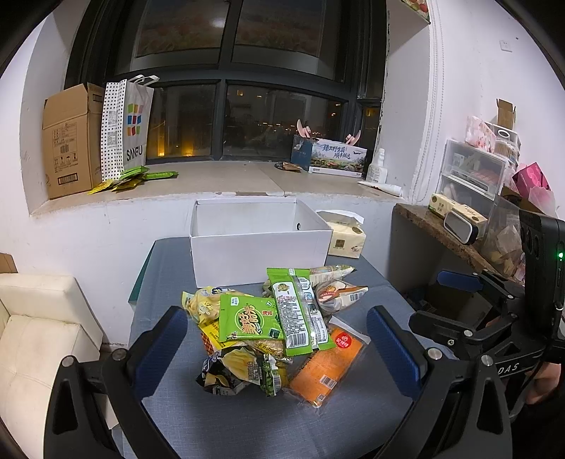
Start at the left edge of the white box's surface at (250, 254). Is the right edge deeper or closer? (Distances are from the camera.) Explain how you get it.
Normal (right, down, forward): [0.31, 0.46, -0.83]
Result: deeper
